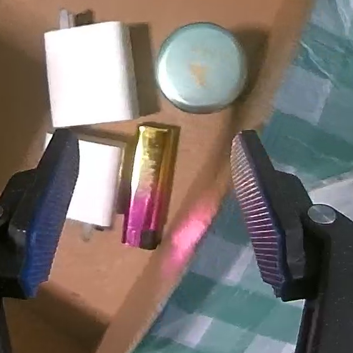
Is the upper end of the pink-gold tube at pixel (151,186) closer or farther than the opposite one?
Closer
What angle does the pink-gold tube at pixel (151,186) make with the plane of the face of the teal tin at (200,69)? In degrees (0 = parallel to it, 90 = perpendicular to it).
4°
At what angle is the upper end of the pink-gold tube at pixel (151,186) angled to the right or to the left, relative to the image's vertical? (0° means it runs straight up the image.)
Right by 9°
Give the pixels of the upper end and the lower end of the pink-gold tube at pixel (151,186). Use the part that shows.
(161,123) and (140,249)
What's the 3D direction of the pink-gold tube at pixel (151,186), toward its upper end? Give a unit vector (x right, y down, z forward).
x=0.15, y=-0.98, z=-0.16
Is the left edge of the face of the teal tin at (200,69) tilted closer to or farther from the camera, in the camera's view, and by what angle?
Farther by 1°
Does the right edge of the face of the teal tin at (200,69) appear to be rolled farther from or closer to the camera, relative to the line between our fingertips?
Closer
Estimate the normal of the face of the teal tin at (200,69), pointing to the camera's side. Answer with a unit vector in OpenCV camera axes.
x=-0.08, y=0.21, z=-0.97
